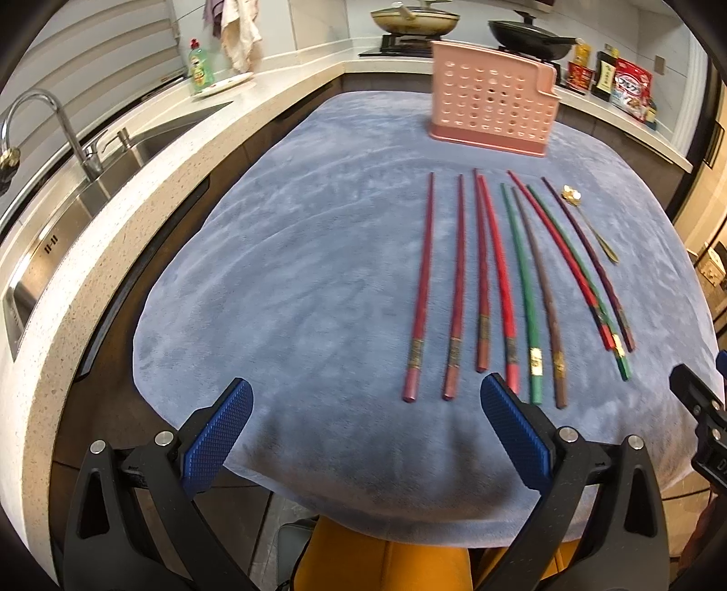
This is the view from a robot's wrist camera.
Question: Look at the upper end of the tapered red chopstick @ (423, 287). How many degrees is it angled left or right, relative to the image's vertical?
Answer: 6° right

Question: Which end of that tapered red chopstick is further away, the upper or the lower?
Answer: upper

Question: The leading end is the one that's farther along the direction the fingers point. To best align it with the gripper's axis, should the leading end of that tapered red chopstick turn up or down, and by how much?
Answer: turn it 41° down

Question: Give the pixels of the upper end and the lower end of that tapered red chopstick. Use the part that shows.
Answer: (431, 172) and (408, 402)

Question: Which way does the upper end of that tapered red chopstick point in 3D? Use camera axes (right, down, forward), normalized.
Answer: [0.20, -0.82, 0.54]

